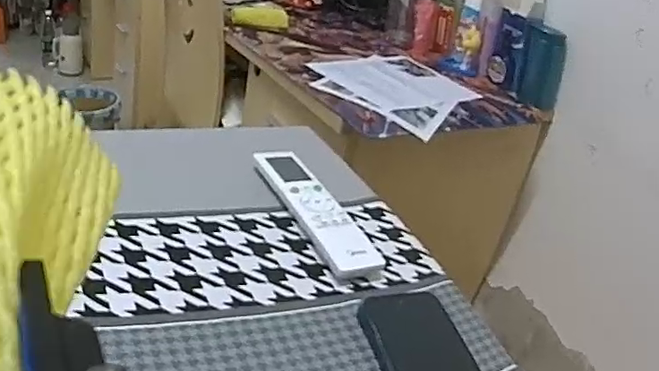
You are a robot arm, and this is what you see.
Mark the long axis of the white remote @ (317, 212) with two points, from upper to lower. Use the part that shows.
(261, 147) and (370, 280)
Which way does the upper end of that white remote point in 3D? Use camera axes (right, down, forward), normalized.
[-0.51, -0.51, 0.69]
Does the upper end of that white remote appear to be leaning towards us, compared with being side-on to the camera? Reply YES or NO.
NO
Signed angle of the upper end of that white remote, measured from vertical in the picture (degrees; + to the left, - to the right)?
39
